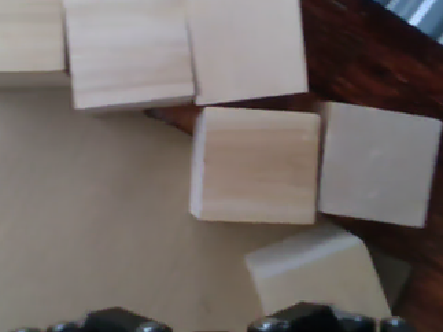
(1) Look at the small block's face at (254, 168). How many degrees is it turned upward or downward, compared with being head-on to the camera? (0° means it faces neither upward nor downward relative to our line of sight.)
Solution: down by 2°
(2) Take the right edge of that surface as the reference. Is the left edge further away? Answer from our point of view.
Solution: no
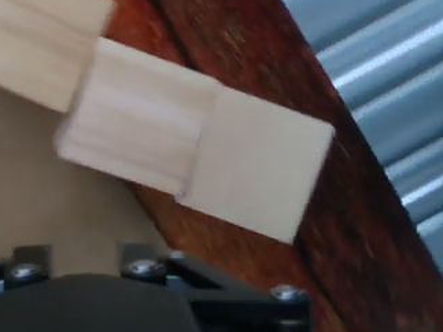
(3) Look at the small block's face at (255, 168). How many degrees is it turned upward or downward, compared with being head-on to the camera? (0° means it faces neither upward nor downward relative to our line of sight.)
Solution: down by 12°
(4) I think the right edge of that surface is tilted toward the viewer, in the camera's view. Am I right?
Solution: no
